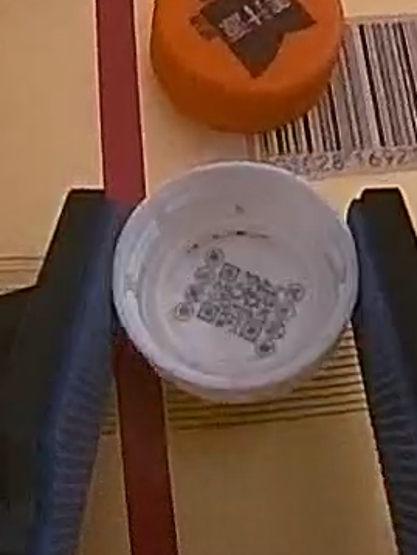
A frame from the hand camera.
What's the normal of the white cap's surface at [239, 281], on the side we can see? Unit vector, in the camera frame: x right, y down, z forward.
(0.00, -0.05, -1.00)
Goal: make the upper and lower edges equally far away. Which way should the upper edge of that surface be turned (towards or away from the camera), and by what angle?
turn it towards the camera by 2 degrees
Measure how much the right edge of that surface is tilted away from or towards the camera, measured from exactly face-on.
away by 2 degrees
